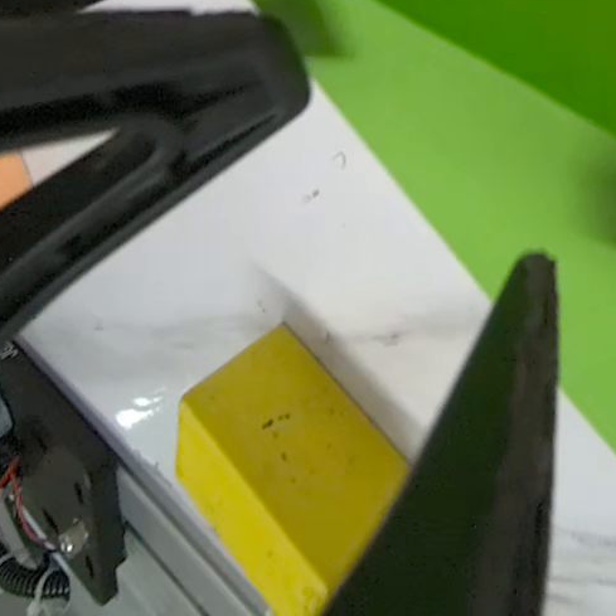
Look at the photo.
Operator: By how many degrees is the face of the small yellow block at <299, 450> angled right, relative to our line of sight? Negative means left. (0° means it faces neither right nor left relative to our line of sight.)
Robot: 1
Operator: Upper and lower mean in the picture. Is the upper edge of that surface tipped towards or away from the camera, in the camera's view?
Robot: Away from the camera
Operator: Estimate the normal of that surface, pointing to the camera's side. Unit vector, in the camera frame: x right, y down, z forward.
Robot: (0.02, -0.61, -0.79)
